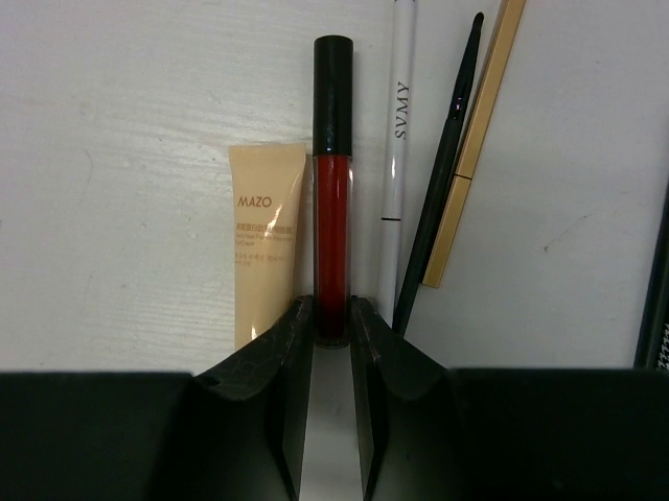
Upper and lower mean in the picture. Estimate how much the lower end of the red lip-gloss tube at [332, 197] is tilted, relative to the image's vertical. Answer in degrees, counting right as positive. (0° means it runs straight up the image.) 0
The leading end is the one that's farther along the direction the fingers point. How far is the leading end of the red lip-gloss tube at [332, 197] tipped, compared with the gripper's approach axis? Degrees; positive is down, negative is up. -47
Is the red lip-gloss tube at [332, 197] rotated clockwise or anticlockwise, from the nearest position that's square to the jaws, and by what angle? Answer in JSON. {"direction": "clockwise", "degrees": 1}
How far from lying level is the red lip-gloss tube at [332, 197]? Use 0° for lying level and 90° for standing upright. 0 degrees
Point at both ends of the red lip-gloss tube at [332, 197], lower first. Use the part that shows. [332, 347] and [332, 36]
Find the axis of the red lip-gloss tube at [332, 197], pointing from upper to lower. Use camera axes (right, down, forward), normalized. (0.00, 1.00, 0.10)
